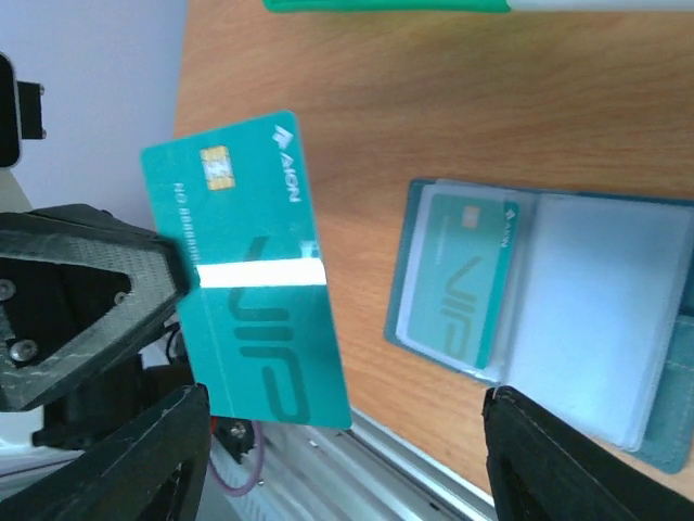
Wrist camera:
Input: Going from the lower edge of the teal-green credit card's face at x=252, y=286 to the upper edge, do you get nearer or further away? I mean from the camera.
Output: Nearer
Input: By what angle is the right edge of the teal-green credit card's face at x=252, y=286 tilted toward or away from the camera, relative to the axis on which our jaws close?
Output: Toward by 22°
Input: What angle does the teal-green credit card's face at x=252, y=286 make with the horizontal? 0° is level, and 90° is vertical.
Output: 30°
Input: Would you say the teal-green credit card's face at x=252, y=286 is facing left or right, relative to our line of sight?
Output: Left
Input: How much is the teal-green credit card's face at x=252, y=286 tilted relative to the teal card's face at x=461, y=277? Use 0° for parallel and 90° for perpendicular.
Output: 32°
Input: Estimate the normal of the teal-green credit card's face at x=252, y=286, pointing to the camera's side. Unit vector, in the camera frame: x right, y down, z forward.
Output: x=-0.38, y=0.24, z=-0.89
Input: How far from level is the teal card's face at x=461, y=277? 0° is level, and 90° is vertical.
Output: 2°
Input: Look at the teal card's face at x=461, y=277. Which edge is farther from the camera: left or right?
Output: Left
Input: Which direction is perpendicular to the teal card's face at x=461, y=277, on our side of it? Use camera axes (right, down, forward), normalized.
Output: x=-0.78, y=-0.04, z=-0.63
